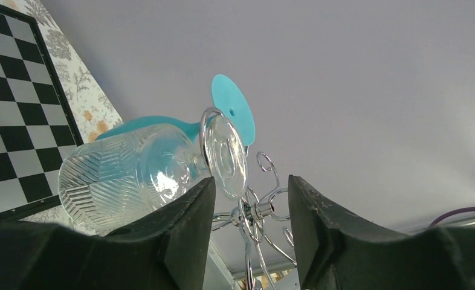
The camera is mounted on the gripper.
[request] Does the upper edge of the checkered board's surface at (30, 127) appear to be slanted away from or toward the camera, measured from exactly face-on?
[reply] Away.
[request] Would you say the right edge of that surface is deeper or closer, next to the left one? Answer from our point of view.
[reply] Deeper.
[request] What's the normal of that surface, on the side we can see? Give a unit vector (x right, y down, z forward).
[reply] (0.92, -0.32, -0.24)
